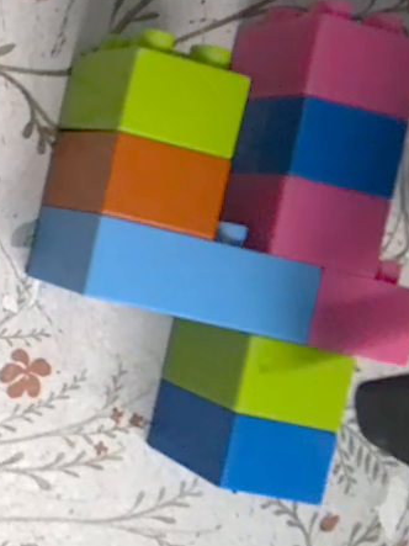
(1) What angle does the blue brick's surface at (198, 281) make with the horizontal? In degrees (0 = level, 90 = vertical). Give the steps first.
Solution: Normal (right, down, forward): x=0.58, y=0.12, z=-0.80
Up: x=0.59, y=0.13, z=-0.80
Result: 1°
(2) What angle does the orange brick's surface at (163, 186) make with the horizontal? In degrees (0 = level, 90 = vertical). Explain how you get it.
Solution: Normal (right, down, forward): x=0.58, y=0.13, z=-0.80
Up: x=0.59, y=0.13, z=-0.80
Result: 1°
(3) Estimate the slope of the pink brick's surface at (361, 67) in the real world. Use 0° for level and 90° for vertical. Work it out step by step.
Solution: Normal (right, down, forward): x=0.59, y=0.11, z=-0.80
Up: x=0.59, y=0.13, z=-0.80
Result: 1°
